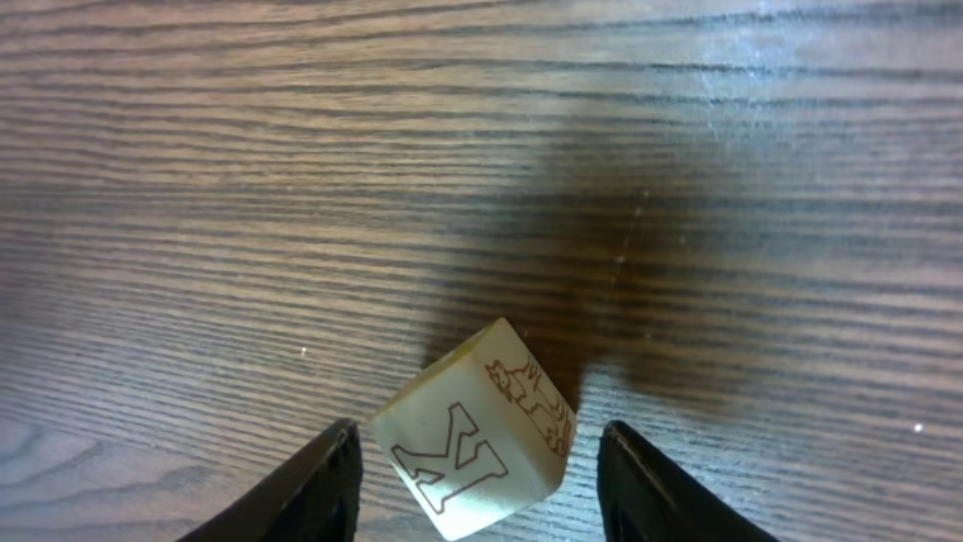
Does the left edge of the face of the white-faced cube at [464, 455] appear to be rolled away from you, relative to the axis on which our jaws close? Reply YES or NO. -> YES
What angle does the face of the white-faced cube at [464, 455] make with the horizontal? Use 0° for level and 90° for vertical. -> 8°.
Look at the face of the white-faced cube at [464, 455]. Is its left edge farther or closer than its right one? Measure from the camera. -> Farther.
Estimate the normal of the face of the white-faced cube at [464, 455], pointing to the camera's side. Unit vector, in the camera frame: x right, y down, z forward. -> [-0.22, 0.07, -0.97]
